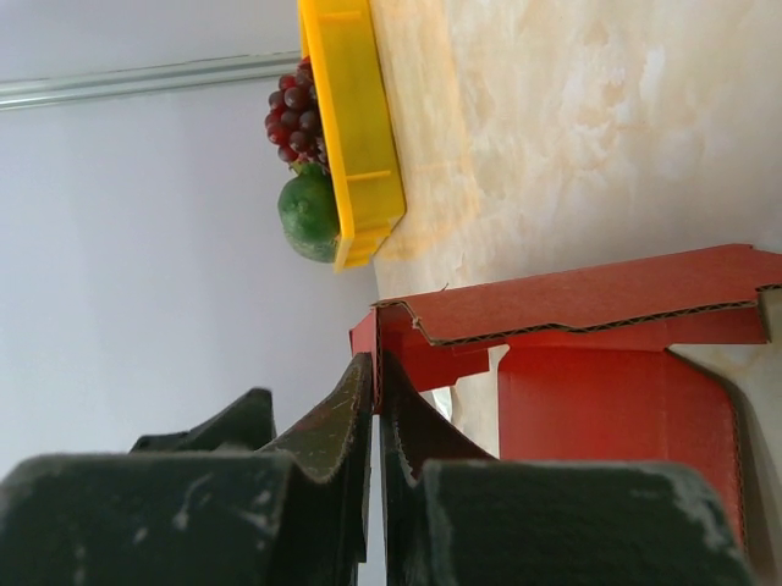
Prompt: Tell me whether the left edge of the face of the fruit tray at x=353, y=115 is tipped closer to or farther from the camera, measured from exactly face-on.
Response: closer

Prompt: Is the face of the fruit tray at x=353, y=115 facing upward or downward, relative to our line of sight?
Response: up

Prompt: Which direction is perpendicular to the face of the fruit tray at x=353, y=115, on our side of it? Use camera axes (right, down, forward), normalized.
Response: x=0.38, y=-0.09, z=-0.92

